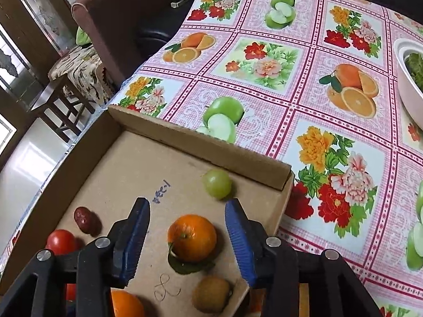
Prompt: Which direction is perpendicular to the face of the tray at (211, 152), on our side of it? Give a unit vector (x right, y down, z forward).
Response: (-0.48, 0.76, -0.44)

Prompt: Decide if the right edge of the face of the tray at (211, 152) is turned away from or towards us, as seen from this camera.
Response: Towards

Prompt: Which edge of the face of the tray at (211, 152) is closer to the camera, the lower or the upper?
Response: Upper

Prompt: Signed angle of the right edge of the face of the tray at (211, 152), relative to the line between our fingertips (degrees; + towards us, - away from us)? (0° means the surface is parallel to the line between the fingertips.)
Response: 32

